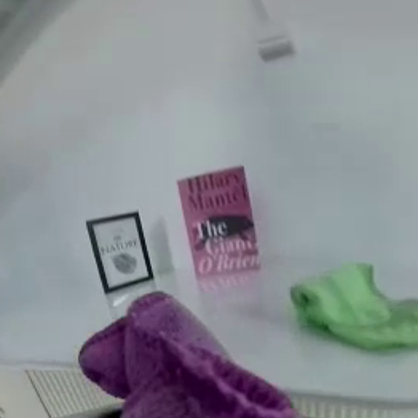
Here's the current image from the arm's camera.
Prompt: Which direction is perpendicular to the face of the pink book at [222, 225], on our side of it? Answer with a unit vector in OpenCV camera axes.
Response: [-0.12, -0.05, -0.99]

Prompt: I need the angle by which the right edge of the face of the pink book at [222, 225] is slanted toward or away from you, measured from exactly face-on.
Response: 4 degrees toward me

